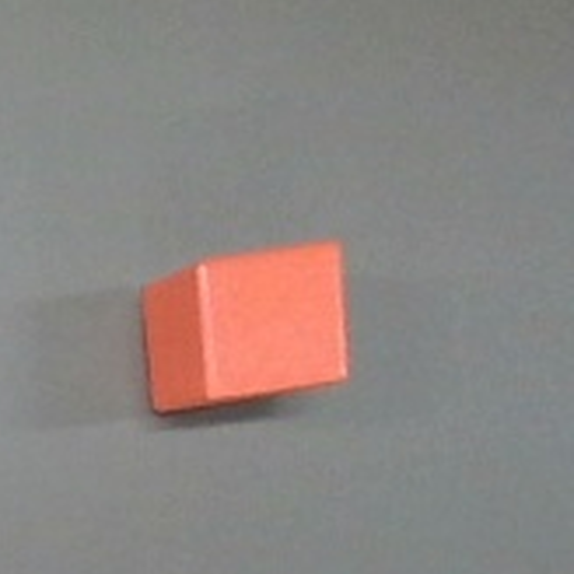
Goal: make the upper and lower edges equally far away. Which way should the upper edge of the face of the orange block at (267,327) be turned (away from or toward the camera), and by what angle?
turn it toward the camera by 6 degrees
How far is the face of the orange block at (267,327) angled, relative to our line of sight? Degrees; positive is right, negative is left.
26
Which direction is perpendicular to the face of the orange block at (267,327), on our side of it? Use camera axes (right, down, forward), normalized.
[0.44, -0.11, -0.89]
